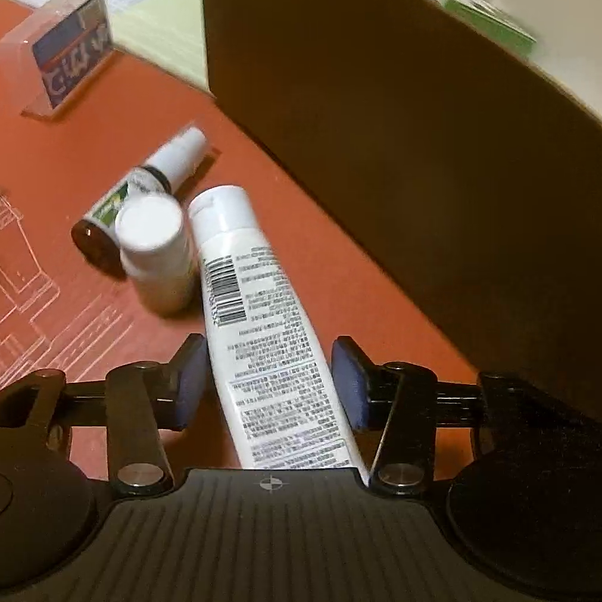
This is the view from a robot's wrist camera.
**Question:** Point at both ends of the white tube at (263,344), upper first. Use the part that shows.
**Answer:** (214,187) and (316,498)

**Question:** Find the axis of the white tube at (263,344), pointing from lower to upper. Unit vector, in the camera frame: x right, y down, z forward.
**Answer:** [-0.32, -0.78, 0.54]

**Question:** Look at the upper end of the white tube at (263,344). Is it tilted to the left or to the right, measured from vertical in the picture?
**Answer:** to the left

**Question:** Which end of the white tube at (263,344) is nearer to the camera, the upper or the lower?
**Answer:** the lower end

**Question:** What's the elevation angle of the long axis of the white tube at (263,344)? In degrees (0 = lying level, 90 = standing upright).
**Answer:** 11°

